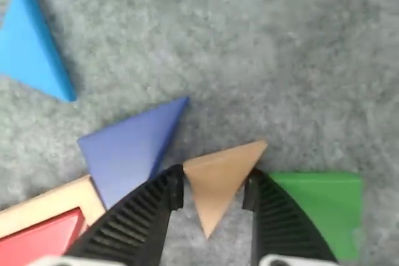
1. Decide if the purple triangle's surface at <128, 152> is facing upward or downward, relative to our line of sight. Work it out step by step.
Normal (right, down, forward): [-0.05, 0.19, -0.98]
Result: Down.
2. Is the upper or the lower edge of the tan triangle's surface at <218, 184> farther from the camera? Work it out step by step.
Normal (right, down, forward): [-0.01, 0.24, -0.97]
Result: Lower.
